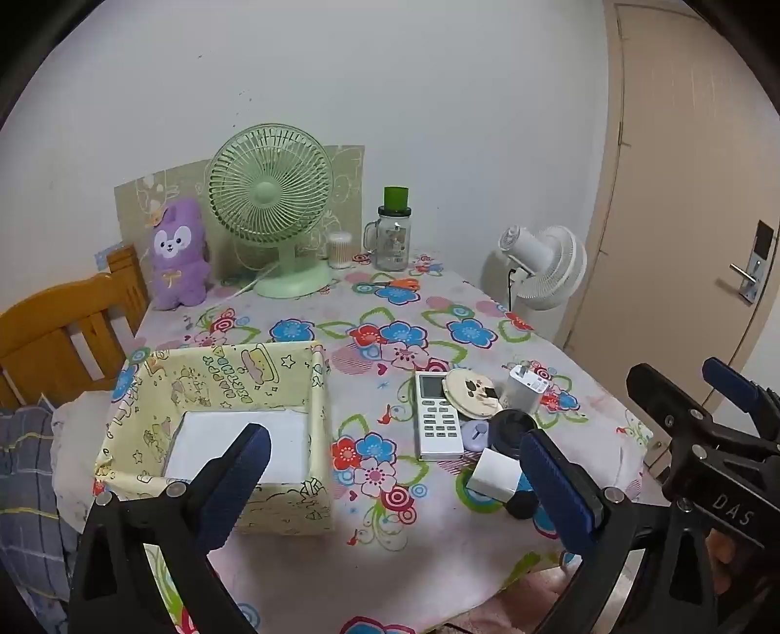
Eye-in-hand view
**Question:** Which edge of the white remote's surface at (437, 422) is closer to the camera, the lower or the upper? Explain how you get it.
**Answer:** Normal (right, down, forward): (0.04, -0.85, -0.52)
Result: The lower edge.

